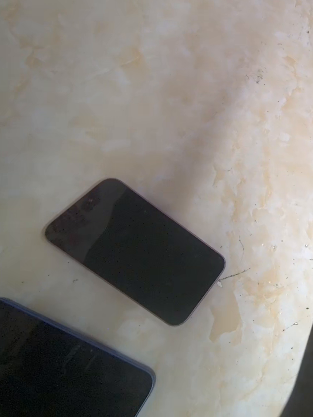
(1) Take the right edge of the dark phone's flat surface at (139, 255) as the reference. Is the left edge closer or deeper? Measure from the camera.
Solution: deeper
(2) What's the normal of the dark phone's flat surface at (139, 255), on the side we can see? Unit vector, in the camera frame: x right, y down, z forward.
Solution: [-0.23, -0.28, -0.93]
